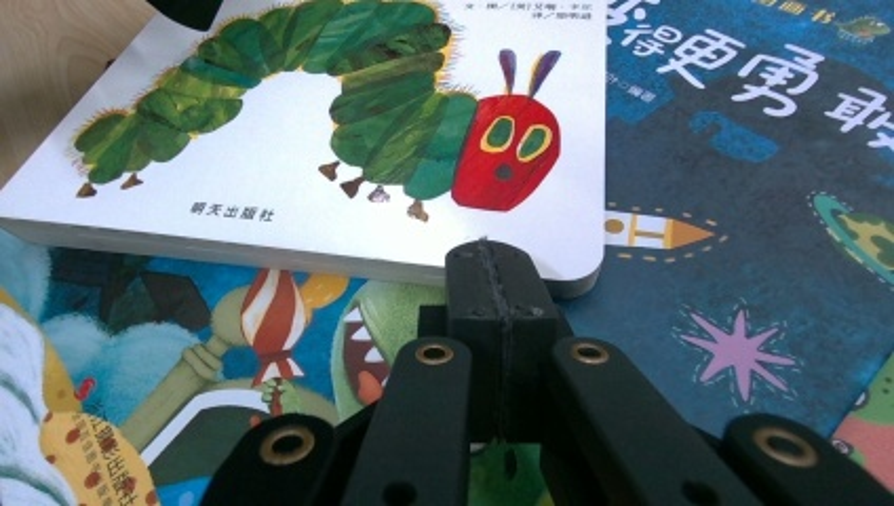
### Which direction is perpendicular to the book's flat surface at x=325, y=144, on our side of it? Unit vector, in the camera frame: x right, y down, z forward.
x=-0.11, y=-0.52, z=-0.85

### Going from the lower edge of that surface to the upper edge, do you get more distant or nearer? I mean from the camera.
more distant

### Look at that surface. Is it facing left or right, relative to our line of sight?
left

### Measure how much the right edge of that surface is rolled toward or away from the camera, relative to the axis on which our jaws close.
toward the camera by 7°

